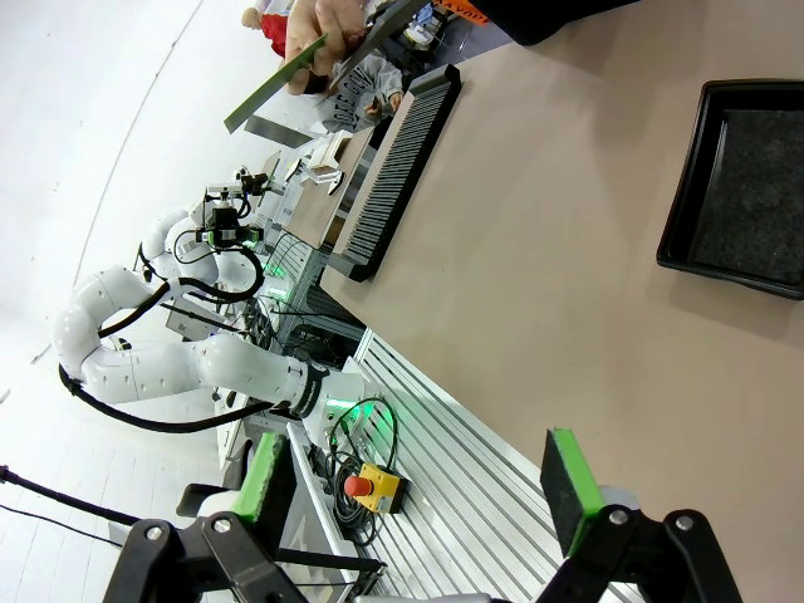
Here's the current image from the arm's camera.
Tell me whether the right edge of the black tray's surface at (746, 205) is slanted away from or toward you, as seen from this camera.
Toward.

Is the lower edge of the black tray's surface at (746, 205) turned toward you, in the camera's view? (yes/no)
Yes.

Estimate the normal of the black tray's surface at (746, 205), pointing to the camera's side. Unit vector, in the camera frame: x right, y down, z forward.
x=-0.84, y=-0.35, z=-0.42

